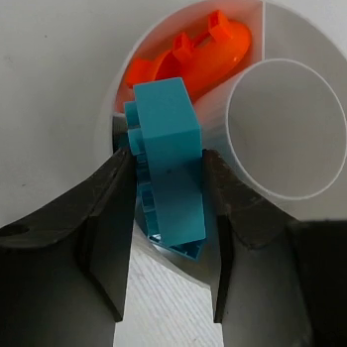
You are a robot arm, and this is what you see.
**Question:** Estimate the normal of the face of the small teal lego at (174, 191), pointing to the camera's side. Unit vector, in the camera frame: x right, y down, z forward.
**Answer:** (0.16, 0.65, -0.74)

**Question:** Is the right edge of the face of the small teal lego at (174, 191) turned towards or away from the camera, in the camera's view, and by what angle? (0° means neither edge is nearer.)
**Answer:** 13 degrees away

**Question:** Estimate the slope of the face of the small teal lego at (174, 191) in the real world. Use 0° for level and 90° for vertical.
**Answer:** 45 degrees

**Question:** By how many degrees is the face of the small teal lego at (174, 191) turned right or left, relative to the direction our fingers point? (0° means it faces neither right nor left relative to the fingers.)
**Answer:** 11 degrees right

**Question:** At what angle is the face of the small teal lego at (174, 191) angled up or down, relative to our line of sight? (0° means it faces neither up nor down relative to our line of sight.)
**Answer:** 44 degrees down

